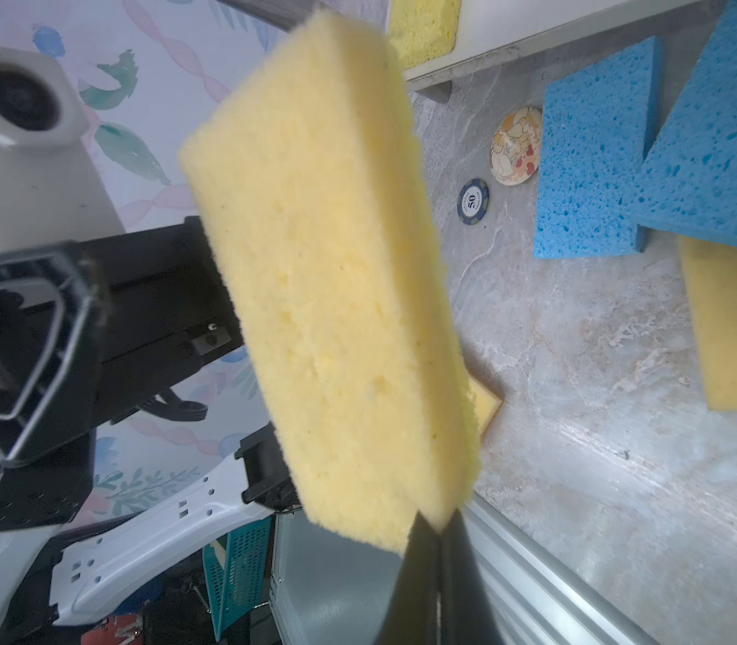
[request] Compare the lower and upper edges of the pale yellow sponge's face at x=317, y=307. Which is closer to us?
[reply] upper
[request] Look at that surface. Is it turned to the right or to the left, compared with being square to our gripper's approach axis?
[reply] left
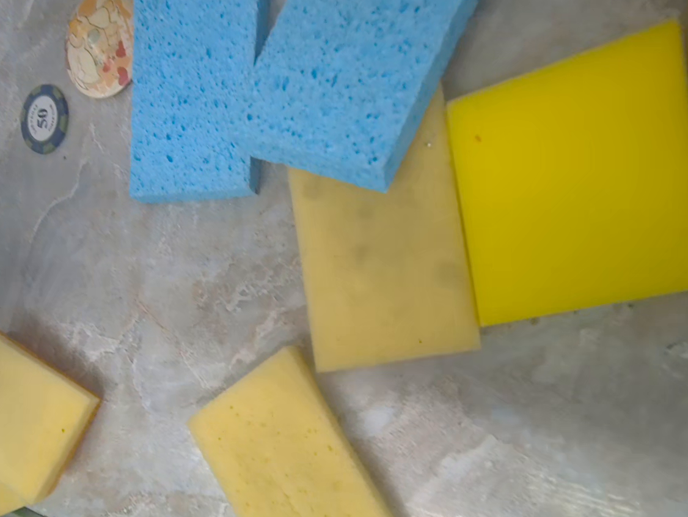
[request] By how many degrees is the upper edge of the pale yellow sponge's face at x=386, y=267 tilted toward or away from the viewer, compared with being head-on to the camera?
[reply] 7 deg away
